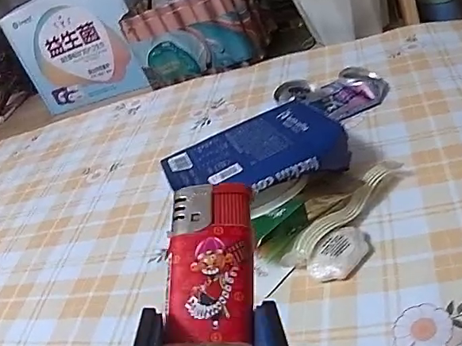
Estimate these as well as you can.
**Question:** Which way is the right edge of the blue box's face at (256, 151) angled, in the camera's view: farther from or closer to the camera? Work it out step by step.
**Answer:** Normal (right, down, forward): [-0.37, -0.83, -0.42]
Result: closer

